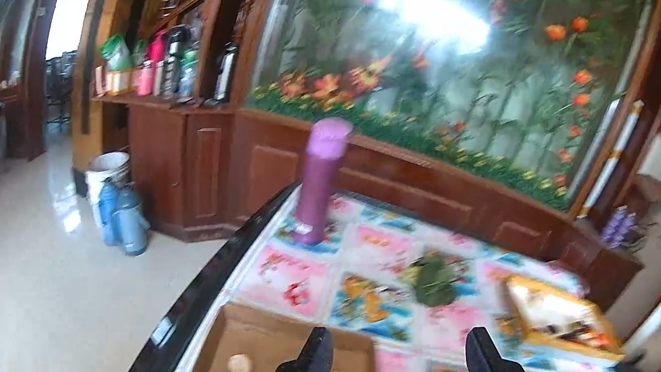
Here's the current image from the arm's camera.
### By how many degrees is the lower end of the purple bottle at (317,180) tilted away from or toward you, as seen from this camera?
away by 24 degrees

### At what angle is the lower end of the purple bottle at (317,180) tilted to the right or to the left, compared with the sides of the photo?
left by 11 degrees

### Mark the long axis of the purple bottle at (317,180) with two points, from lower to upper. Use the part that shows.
(306,244) and (331,116)

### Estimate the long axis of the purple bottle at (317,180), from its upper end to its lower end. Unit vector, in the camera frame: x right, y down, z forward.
[-0.19, 0.90, 0.40]

